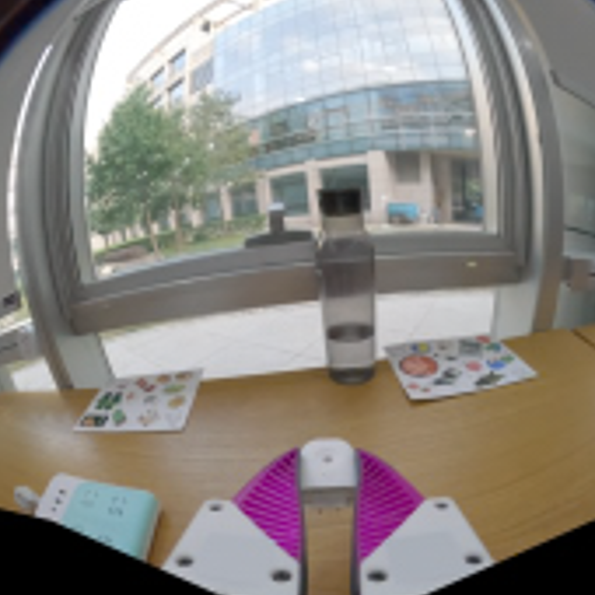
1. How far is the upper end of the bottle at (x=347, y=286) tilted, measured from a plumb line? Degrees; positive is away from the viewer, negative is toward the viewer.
4
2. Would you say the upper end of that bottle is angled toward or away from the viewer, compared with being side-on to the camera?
Toward.
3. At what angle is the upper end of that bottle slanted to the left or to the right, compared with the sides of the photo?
Left by 2°.
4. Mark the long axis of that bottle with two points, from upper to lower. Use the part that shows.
(x=342, y=189) and (x=350, y=383)
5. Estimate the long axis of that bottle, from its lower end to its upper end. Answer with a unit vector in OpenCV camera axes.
x=-0.09, y=-0.96, z=-0.25
